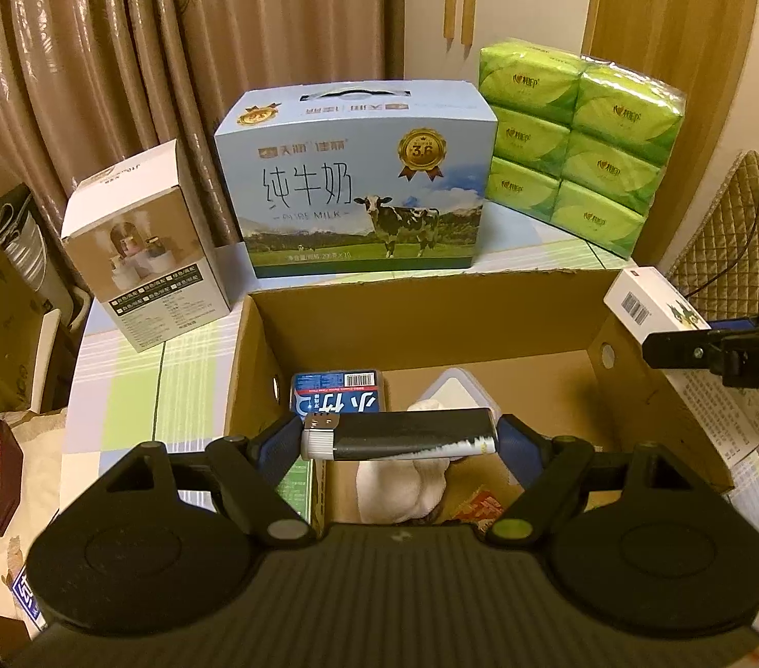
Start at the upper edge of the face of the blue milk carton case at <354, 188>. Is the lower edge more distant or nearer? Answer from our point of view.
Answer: more distant
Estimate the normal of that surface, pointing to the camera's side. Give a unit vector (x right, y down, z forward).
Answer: x=0.04, y=0.80, z=-0.60
